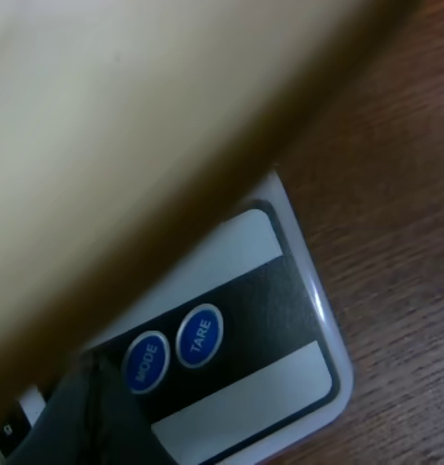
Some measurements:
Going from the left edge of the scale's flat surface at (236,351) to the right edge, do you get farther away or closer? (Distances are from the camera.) farther away
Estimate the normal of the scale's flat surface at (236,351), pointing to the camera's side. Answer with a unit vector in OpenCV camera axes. (0.38, 0.02, -0.93)
